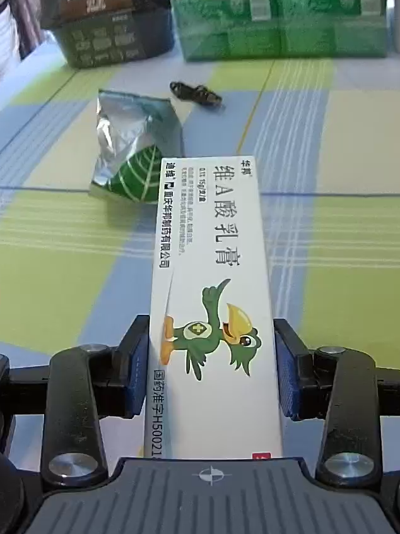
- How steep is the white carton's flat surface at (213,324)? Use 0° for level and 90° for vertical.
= 10 deg
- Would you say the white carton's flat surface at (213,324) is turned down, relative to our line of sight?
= no
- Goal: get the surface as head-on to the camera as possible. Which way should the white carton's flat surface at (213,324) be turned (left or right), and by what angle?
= turn it right by 3 deg
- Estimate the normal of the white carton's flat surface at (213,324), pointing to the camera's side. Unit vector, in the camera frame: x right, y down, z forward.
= [-0.06, -0.56, -0.82]
